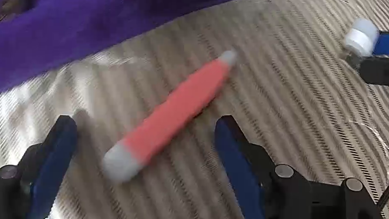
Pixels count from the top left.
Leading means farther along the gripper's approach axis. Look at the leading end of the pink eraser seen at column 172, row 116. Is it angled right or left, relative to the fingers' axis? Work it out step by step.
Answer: Ends: right column 234, row 52; left column 106, row 176
Axis, left to right (right, down, forward): x=0.65, y=-0.67, z=0.36
Fingers: x=-0.18, y=-0.46, z=0.87
Result: right
